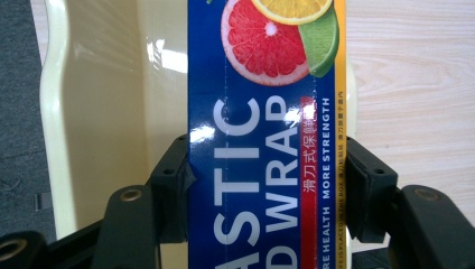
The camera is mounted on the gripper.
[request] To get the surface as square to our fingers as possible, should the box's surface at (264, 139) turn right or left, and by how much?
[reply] 0 degrees
